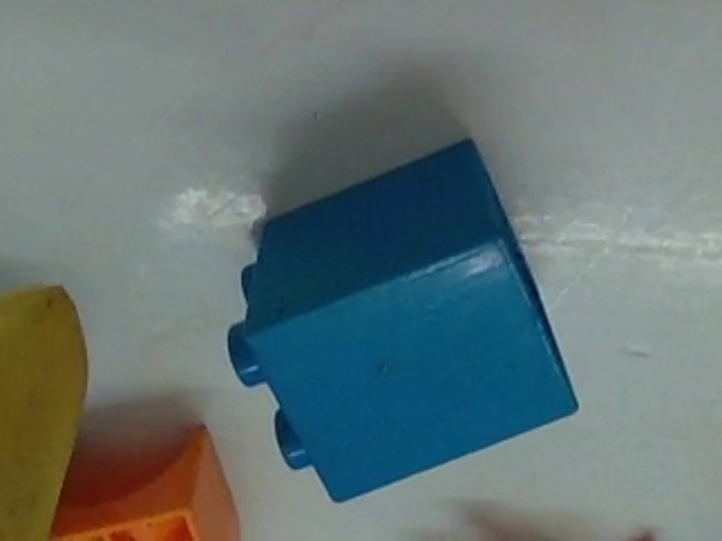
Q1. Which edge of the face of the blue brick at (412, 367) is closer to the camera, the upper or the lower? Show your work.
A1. Normal (right, down, forward): (0.02, 0.51, -0.86)
Result: The upper edge

